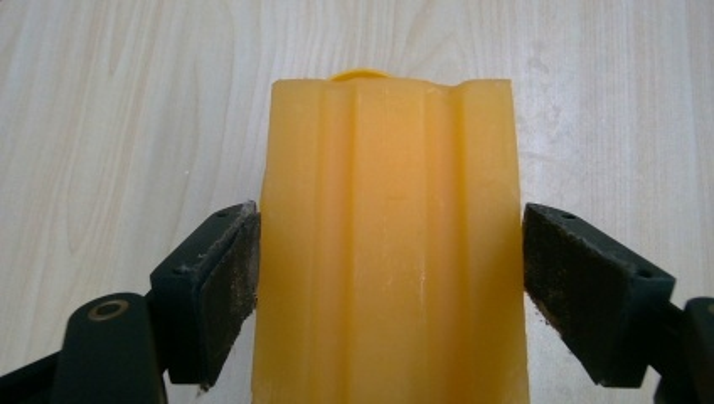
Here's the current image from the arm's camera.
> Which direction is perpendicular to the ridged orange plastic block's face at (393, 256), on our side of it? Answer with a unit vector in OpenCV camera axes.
[-0.03, -0.17, -0.98]
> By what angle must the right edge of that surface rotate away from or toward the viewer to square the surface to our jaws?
Turn it away from the viewer by 2°
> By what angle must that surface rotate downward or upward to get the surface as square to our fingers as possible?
Turn it downward by 27°
